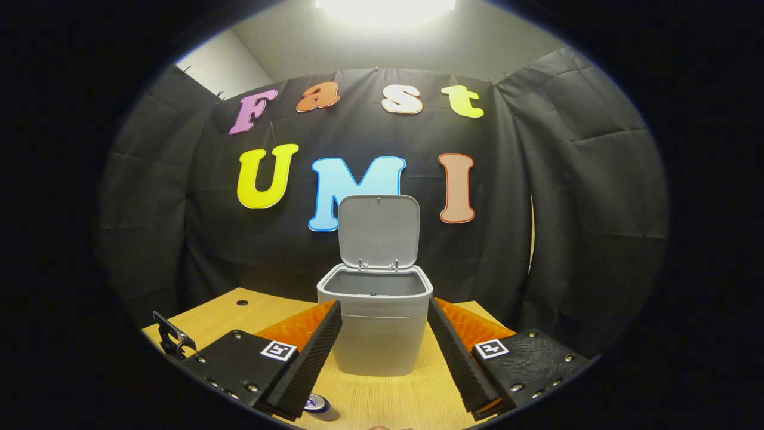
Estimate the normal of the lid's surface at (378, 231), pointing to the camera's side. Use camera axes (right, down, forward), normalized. (-0.06, 0.16, -0.99)
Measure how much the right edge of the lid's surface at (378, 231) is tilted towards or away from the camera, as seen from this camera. 4° towards
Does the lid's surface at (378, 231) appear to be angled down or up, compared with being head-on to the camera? Down
